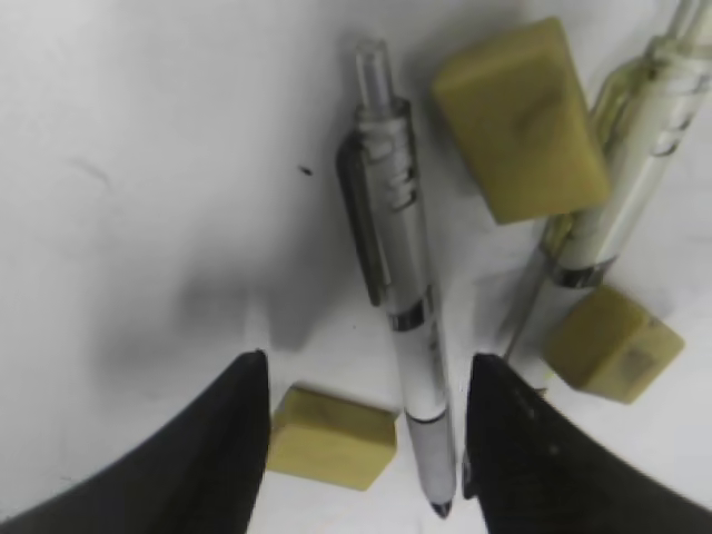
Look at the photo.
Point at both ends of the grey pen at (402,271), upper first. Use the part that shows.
(362,41) and (445,516)
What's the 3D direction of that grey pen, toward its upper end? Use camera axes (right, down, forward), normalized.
x=-0.18, y=-0.79, z=-0.58
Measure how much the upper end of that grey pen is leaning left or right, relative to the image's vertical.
10° left
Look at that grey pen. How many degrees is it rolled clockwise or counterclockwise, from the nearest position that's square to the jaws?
11° counterclockwise
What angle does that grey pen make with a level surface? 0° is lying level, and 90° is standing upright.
2°
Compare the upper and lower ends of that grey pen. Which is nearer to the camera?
the upper end
